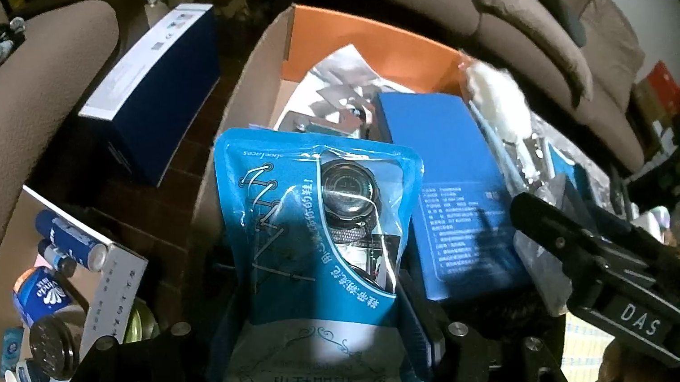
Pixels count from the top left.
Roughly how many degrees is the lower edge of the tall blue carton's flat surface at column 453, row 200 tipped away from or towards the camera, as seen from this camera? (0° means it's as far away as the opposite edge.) Towards the camera by 36°
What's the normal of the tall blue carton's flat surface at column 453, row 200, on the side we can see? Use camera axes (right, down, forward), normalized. x=-0.01, y=-0.59, z=-0.81
